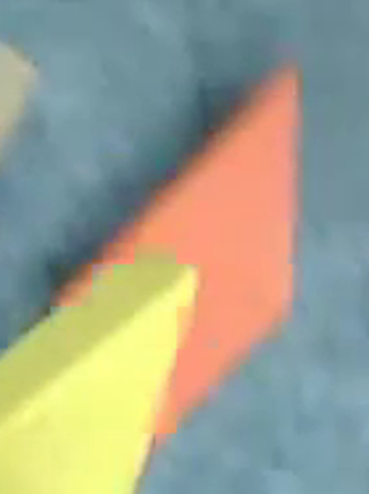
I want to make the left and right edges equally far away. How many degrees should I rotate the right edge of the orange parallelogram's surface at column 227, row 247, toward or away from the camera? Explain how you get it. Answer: Normal (right, down, forward): (0.44, -0.07, -0.89)
Result: Turn it toward the camera by 28°.
